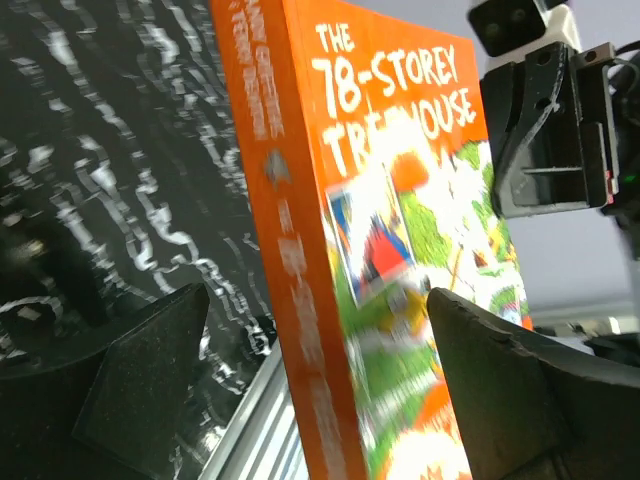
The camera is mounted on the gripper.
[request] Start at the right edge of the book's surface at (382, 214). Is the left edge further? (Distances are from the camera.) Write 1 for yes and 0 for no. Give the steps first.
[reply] Normal (right, down, forward): x=0.68, y=-0.07, z=-0.73
Result: 0
